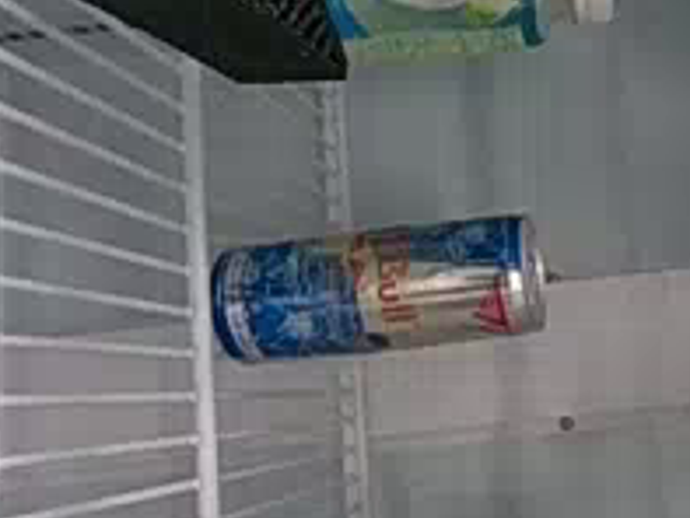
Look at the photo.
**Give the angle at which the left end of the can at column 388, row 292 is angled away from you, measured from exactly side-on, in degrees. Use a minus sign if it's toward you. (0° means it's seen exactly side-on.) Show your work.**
Ends: left column 212, row 314; right column 544, row 272
Axis, right to left (right, down, forward): (-0.92, 0.13, 0.36)
Result: 19

